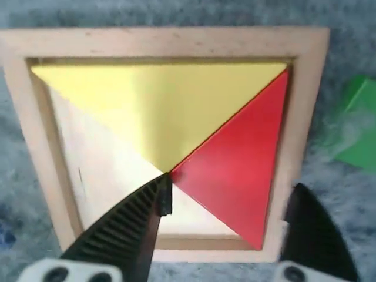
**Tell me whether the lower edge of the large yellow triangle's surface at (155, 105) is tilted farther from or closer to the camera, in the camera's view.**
farther

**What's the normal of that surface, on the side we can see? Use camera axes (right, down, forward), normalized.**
x=-0.07, y=0.47, z=-0.88

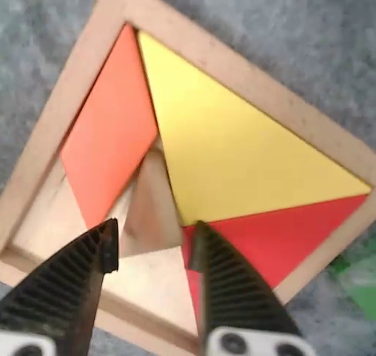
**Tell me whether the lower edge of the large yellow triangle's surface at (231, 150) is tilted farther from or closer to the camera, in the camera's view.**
farther

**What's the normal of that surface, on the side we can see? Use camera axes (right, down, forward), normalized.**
x=0.08, y=0.37, z=-0.92

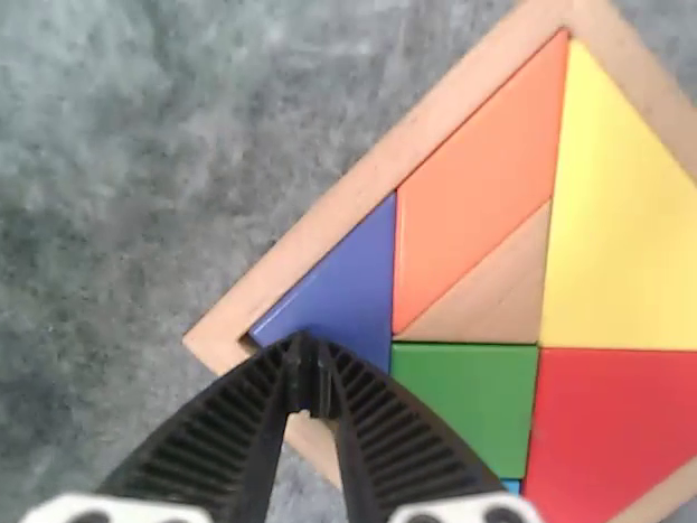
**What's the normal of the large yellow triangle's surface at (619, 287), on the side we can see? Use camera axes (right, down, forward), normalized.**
x=0.00, y=0.16, z=-0.99

